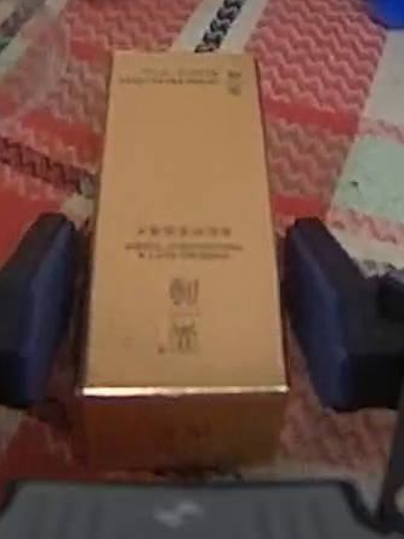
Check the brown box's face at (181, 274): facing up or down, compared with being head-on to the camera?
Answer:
Up
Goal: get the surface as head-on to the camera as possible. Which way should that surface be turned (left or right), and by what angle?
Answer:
0°
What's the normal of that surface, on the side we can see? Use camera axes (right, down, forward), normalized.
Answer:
(0.02, -0.63, -0.78)
